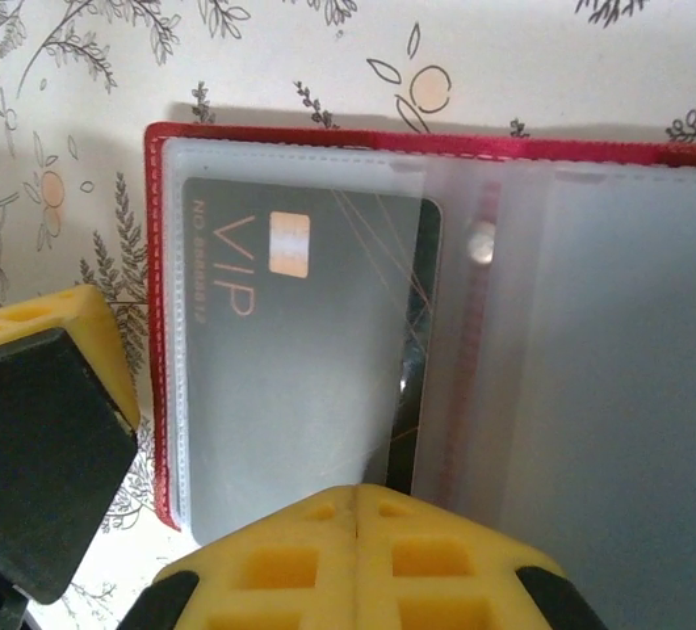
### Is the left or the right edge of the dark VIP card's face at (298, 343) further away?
Left

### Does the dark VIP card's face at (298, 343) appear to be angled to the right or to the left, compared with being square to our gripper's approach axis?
Left

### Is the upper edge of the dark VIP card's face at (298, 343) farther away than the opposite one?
No

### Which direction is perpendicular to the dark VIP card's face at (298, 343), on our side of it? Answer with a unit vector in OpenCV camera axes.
x=-0.54, y=0.17, z=-0.83

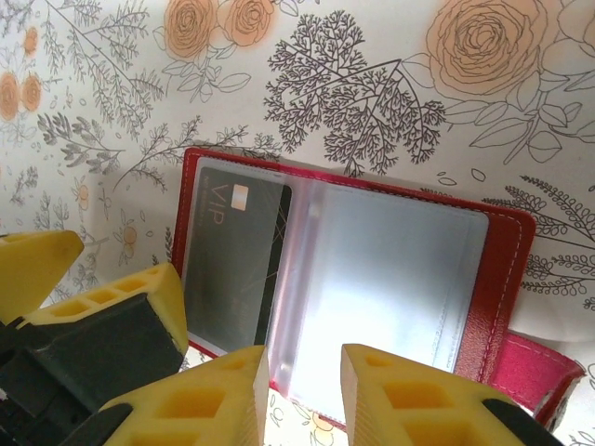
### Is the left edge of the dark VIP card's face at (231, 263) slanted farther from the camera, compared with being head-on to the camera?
Yes

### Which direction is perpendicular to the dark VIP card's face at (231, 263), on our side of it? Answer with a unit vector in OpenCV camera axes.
x=-0.50, y=0.07, z=-0.86

